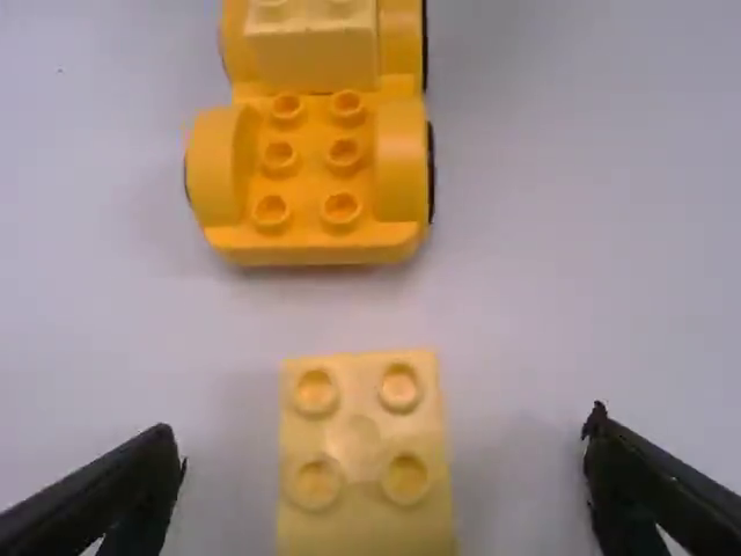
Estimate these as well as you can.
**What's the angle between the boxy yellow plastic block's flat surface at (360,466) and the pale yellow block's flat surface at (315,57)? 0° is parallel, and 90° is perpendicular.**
86°

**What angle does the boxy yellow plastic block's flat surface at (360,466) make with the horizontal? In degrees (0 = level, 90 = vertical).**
3°

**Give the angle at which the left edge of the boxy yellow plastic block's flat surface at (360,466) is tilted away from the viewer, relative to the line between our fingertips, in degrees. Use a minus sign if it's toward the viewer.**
0

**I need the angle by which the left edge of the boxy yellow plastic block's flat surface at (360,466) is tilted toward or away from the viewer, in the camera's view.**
2° away from the viewer

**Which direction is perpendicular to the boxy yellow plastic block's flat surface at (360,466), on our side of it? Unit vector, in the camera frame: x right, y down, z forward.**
[-0.02, -0.41, -0.91]

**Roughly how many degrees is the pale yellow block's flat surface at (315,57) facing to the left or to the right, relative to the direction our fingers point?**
2° to the left

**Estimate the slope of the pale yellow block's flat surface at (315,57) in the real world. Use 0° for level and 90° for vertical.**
87°

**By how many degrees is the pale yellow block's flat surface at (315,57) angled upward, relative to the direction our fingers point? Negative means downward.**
-36

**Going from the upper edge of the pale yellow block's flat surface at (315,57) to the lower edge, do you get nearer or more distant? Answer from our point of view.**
More distant

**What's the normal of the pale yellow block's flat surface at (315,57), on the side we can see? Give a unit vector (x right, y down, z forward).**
[-0.04, 0.88, -0.47]

